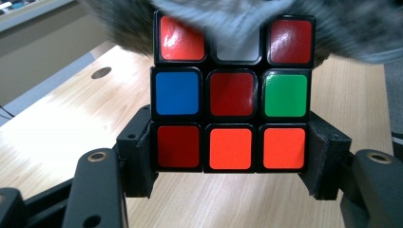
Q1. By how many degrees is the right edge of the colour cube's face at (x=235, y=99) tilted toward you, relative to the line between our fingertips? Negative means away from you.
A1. 1

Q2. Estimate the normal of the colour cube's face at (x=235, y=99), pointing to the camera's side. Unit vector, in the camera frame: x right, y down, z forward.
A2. (-0.01, 0.10, -0.99)

